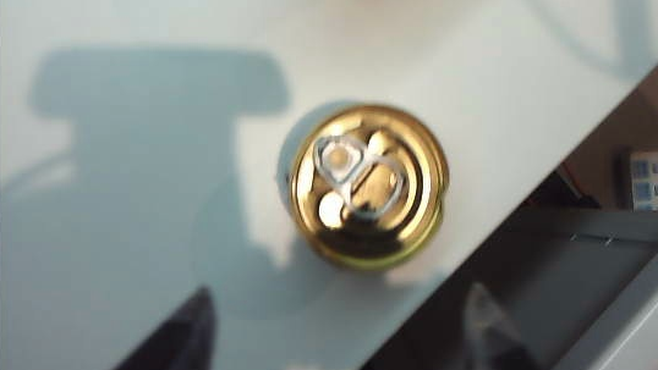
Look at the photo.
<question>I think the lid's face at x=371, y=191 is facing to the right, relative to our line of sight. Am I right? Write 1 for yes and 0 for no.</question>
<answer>1</answer>
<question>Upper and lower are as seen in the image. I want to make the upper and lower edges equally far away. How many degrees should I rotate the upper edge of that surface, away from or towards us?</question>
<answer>turn it 5° away from us</answer>
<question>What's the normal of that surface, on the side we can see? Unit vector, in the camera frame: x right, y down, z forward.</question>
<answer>[0.08, 0.07, -0.99]</answer>
